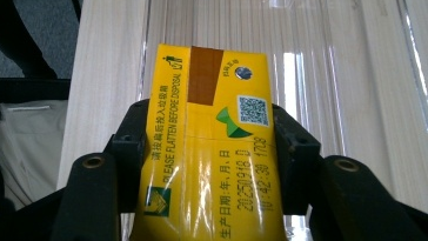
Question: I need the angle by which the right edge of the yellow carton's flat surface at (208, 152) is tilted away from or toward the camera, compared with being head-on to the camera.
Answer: 6° away

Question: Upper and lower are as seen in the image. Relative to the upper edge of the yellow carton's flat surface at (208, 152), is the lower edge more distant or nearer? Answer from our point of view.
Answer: nearer

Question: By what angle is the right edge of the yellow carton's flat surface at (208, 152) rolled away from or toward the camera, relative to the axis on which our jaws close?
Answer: 1° toward

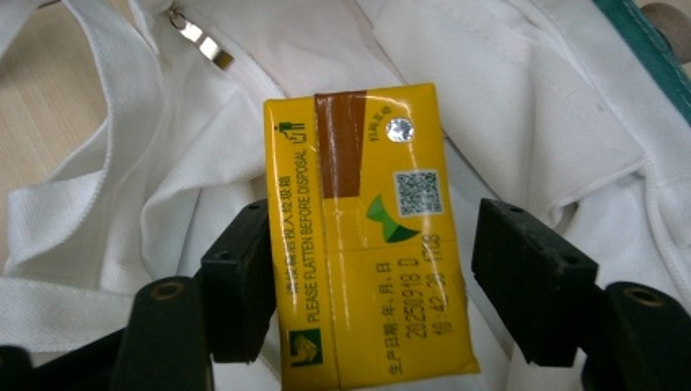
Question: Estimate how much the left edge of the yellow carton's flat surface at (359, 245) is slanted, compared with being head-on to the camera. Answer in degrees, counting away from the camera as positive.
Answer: -3

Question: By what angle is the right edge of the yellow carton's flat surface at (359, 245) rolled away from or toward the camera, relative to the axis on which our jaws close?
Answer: 0°

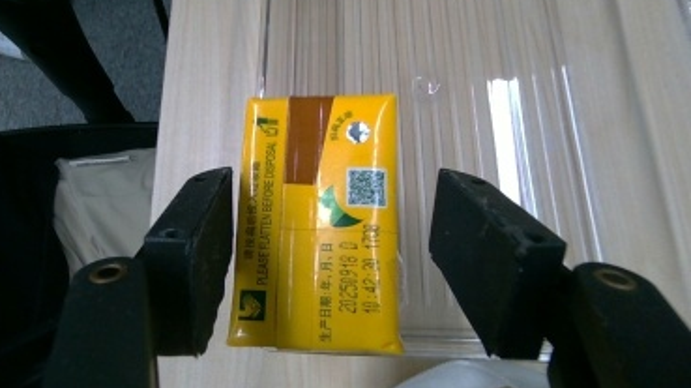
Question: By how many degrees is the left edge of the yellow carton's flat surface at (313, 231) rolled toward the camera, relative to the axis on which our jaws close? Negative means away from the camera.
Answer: -8

